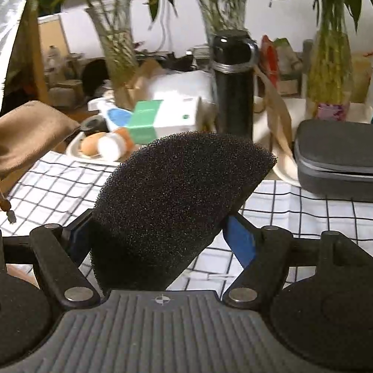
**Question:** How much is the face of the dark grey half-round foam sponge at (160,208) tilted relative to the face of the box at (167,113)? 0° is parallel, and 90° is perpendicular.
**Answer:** 39°

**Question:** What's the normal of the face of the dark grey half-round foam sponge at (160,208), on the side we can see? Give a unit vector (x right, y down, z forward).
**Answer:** x=0.09, y=-0.05, z=-0.99

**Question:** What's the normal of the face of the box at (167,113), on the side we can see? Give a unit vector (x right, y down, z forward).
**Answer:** x=-0.21, y=-0.60, z=-0.77

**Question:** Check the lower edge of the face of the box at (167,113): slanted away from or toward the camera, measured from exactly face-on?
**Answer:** toward the camera

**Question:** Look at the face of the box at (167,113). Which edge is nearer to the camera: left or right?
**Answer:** the right edge

